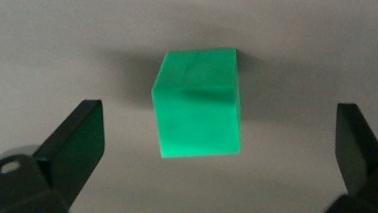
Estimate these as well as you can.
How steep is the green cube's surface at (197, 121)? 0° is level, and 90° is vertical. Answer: 4 degrees
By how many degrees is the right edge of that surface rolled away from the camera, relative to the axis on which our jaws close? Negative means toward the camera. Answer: -1
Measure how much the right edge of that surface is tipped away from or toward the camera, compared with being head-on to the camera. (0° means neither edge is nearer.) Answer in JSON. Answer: {"direction": "toward", "degrees": 9}
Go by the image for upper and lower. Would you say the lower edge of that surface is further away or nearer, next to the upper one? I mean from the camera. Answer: further away
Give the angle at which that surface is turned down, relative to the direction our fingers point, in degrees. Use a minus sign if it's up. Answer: 7
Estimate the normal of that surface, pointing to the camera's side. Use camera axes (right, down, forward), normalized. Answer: (-0.15, 0.49, -0.86)
